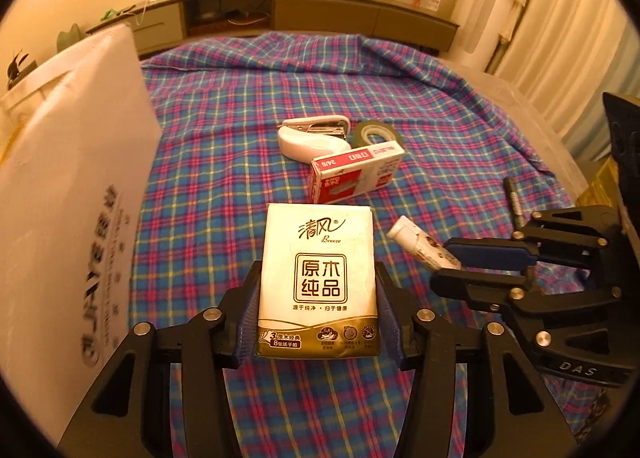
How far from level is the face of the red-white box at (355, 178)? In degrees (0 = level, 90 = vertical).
85 deg.
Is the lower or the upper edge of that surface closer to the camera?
Upper.
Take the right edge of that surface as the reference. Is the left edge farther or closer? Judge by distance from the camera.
Closer.
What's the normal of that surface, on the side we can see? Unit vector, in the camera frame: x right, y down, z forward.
(0.42, 0.80, -0.43)
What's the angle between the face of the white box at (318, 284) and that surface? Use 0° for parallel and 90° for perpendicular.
84 deg.
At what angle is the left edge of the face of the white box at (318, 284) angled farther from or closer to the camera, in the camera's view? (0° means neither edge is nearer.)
Closer by 5 deg.
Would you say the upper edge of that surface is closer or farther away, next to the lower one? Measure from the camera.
Farther away.
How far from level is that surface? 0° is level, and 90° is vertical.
4 deg.
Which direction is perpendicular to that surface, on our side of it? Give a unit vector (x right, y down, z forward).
(0.09, -0.40, -0.91)
